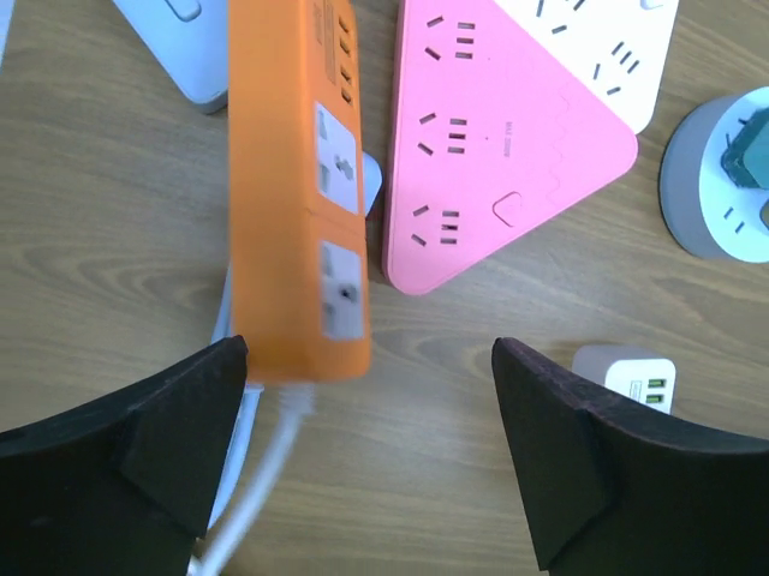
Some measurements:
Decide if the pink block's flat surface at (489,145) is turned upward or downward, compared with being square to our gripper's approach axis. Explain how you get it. Normal (right, down, forward): [0.06, 0.15, -0.99]
Fingers: [0.00, -0.77, 0.64]
Result: Upward.
